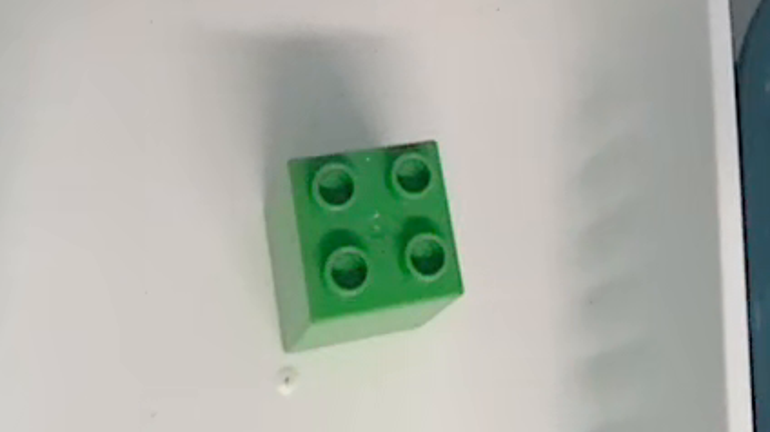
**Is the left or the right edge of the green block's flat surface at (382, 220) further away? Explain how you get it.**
Normal (right, down, forward): x=0.18, y=-0.21, z=-0.96
Result: The right edge

